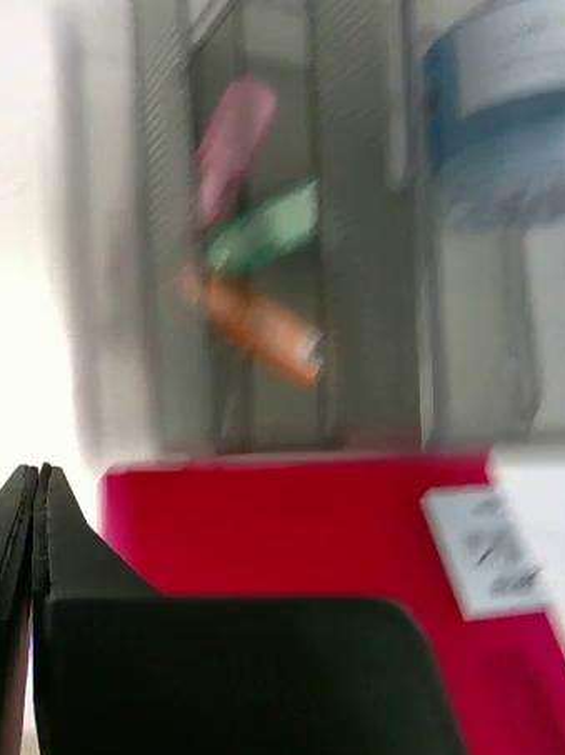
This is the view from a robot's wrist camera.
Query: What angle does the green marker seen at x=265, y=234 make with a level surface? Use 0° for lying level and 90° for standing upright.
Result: 13°
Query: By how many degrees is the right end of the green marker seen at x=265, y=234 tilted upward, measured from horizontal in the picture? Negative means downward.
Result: 30
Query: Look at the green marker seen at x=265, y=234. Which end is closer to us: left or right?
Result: the left end
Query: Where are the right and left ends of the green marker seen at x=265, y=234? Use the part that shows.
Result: x=326, y=199 and x=209, y=267
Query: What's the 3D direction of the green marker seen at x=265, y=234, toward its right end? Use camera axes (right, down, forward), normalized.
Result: x=0.79, y=-0.50, z=0.36
